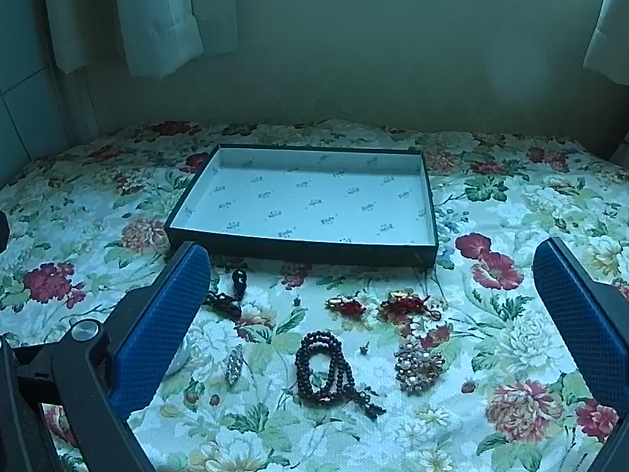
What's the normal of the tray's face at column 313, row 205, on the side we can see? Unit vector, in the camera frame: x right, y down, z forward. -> (-0.06, -0.73, -0.68)
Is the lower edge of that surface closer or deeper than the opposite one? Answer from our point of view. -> closer
